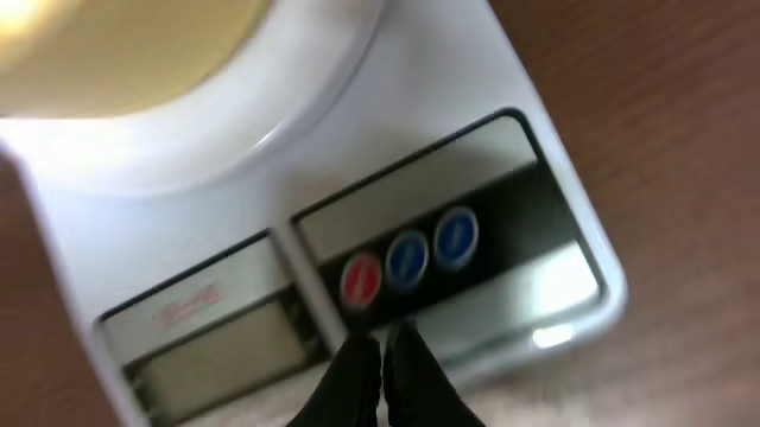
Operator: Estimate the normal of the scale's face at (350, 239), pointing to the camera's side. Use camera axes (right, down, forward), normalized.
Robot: [-0.16, 0.06, -0.99]
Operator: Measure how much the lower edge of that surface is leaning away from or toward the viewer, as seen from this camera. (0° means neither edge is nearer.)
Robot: Away by 7 degrees.
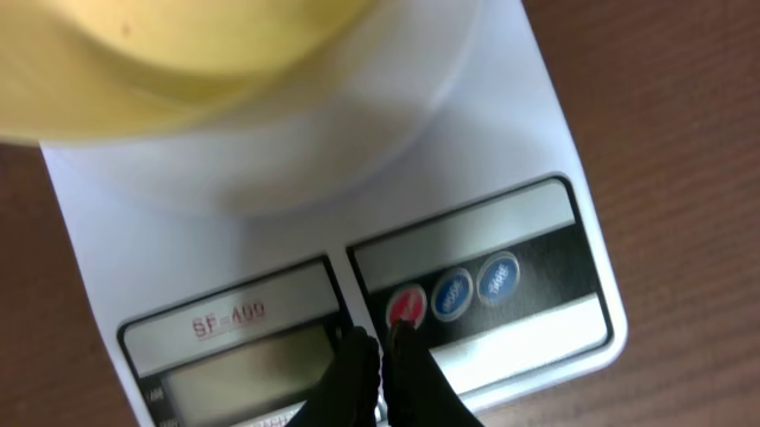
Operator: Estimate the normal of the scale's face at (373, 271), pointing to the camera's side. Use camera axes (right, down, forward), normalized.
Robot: [0.00, 0.06, -1.00]
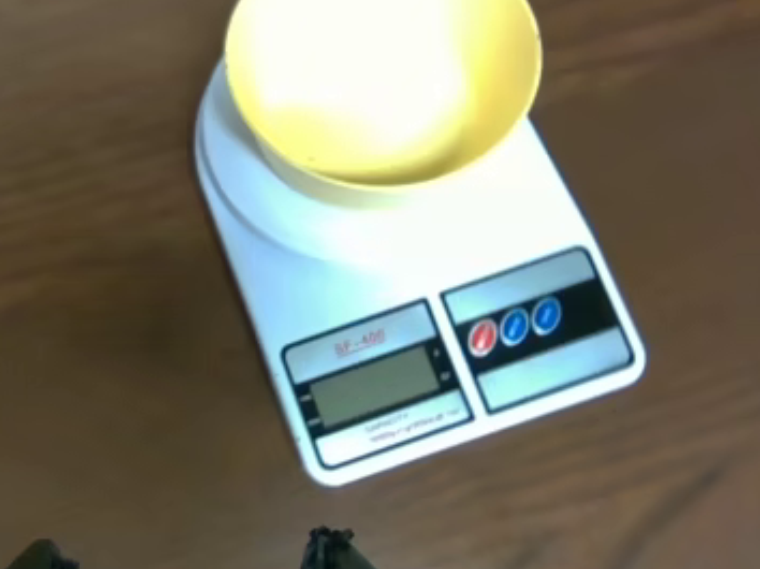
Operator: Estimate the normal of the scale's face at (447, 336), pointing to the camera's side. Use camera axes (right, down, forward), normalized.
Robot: [0.19, -0.26, -0.95]
